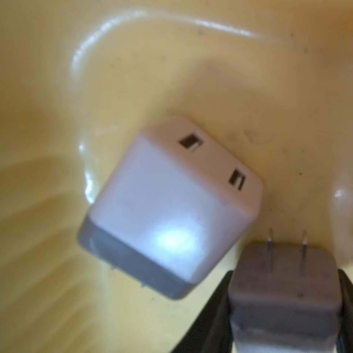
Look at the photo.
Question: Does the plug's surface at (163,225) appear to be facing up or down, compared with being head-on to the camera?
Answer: Down.

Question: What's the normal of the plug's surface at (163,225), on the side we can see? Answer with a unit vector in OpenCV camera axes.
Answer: (-0.41, 0.34, -0.84)

